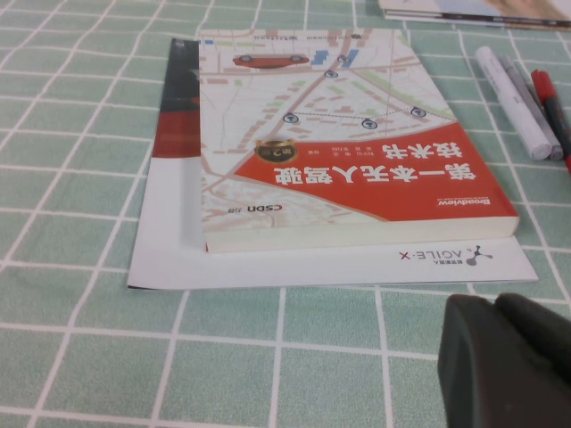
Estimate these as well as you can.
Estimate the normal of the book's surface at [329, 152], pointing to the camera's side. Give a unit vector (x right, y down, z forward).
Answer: x=-0.03, y=-0.77, z=-0.64
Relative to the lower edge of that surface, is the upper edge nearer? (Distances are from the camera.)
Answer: No.
